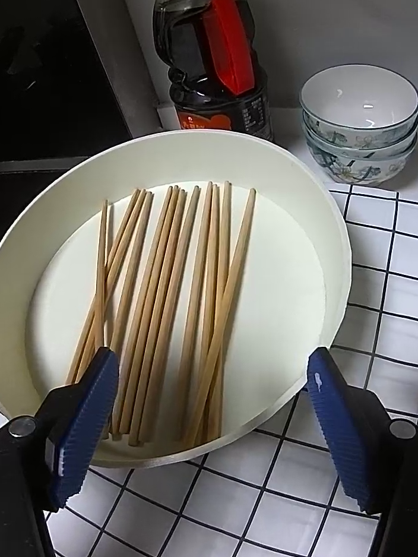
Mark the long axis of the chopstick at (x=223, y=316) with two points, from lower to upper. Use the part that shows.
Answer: (x=188, y=442) and (x=255, y=189)
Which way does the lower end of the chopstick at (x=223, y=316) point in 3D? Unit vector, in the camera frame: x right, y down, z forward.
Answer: (-0.25, 0.84, -0.48)
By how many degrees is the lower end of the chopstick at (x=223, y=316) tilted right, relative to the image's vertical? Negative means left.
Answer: -15
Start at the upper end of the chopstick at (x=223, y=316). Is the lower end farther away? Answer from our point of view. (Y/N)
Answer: N
